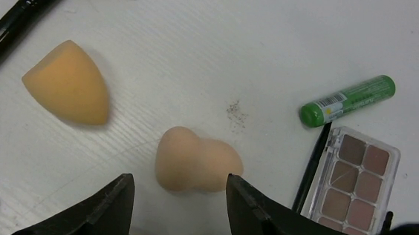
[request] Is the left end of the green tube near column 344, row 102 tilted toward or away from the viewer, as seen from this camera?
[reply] Toward.
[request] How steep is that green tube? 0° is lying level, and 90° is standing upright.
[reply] 1°.
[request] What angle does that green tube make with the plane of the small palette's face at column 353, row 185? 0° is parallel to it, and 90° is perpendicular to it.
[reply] 0°.
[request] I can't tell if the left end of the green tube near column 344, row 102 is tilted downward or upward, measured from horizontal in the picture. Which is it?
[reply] Down.
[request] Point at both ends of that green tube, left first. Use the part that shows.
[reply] column 301, row 120 and column 393, row 82
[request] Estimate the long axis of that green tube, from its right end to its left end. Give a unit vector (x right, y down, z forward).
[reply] (-0.90, 0.35, -0.27)
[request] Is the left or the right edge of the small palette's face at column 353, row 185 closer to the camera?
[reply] Left.
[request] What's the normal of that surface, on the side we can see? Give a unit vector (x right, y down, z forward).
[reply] (0.23, -0.16, -0.96)
